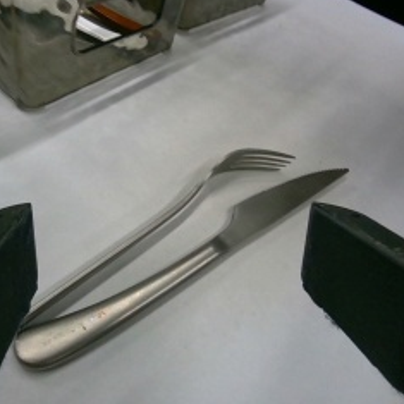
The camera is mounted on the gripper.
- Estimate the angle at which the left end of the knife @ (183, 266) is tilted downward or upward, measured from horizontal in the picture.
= Down by 33 deg
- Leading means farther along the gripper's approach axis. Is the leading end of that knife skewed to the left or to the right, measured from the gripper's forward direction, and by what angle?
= Right by 53 deg
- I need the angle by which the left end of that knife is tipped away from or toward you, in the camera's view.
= Toward by 39 deg
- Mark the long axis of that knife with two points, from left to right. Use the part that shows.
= (24, 370) and (341, 162)
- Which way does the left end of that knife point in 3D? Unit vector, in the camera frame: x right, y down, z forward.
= x=-0.69, y=0.39, z=-0.61
